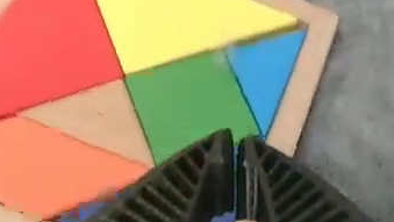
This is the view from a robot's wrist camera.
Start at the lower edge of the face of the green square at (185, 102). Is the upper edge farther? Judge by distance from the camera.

Yes

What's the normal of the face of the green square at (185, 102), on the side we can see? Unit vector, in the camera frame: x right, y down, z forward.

(0.07, -0.35, -0.93)

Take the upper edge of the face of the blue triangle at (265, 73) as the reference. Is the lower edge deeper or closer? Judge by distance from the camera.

Closer

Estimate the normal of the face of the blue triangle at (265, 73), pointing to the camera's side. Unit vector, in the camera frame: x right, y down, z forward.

(0.00, -0.34, -0.94)

